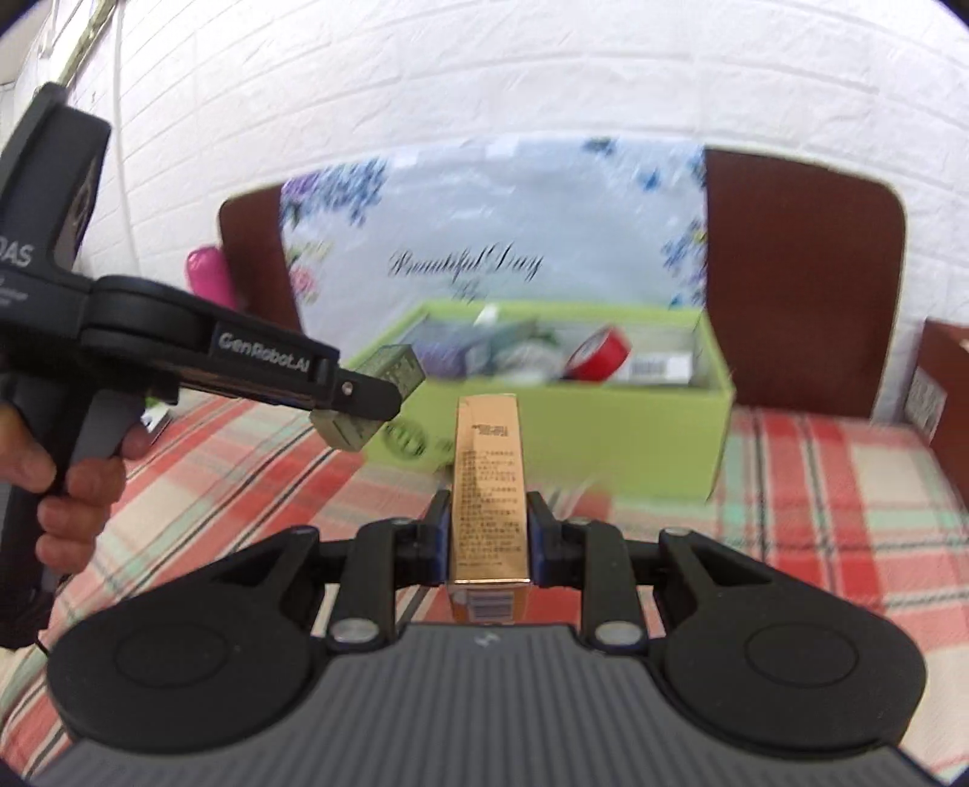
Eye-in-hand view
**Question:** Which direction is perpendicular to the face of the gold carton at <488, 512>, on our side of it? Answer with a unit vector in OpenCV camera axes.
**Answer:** x=-0.07, y=-0.76, z=-0.64

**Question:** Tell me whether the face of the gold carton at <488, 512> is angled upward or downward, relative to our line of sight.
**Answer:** upward

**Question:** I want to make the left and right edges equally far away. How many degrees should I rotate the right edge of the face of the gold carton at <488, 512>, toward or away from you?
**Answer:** turn it 4° away from me

